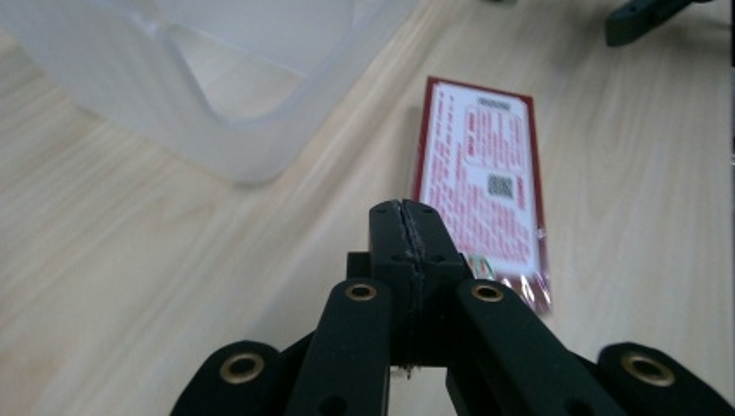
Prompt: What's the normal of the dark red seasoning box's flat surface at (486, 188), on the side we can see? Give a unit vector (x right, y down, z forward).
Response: (0.11, -0.52, -0.85)

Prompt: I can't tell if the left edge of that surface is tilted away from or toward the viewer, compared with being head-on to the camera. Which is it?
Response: toward

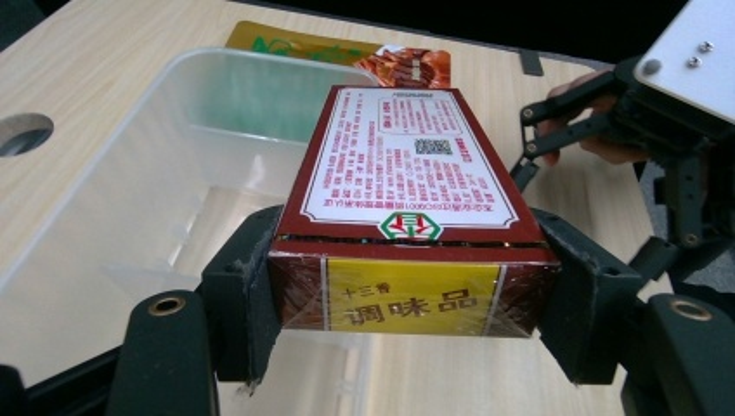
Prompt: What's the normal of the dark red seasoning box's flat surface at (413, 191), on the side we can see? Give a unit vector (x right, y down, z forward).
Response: (0.01, -0.78, -0.62)

